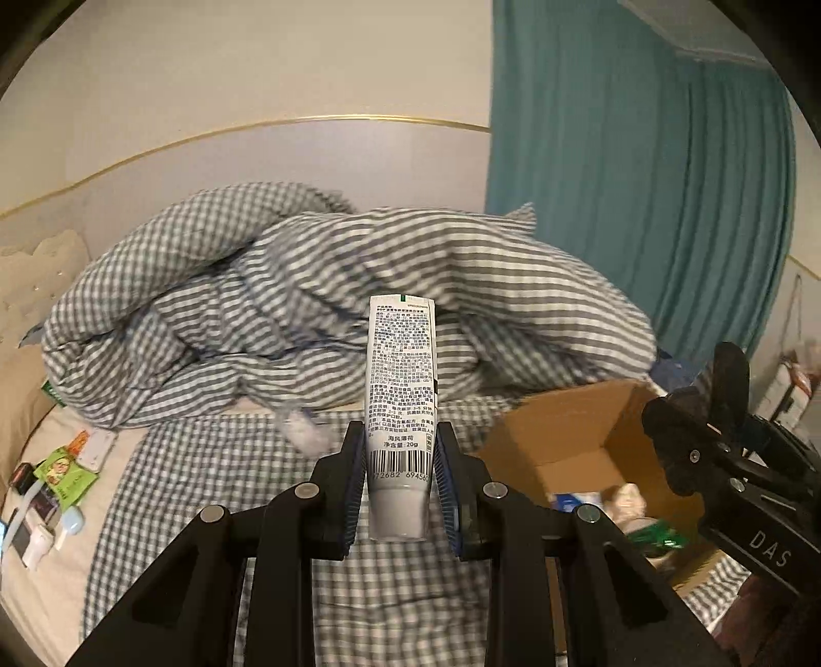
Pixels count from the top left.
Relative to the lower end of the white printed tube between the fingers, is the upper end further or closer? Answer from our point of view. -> Further
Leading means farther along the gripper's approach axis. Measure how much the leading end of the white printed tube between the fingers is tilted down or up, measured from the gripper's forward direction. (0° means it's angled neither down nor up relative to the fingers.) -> Up by 42°
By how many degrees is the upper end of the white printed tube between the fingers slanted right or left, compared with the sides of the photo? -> 0°
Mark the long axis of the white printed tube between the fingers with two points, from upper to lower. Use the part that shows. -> (400, 294) and (398, 541)
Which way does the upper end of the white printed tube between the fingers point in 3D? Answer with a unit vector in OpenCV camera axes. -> (-0.01, -0.81, 0.59)
